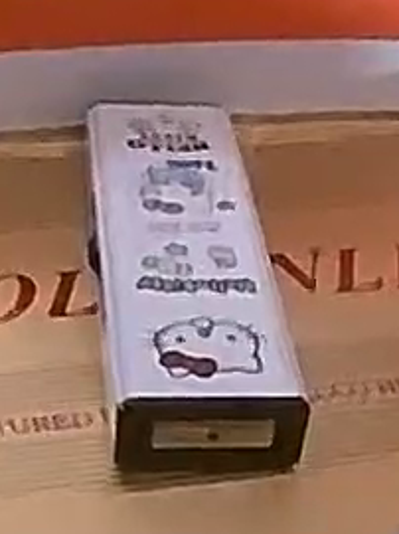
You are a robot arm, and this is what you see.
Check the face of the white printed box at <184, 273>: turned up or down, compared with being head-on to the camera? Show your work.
Normal (right, down, forward): (0.13, -0.79, -0.60)
Result: Up.

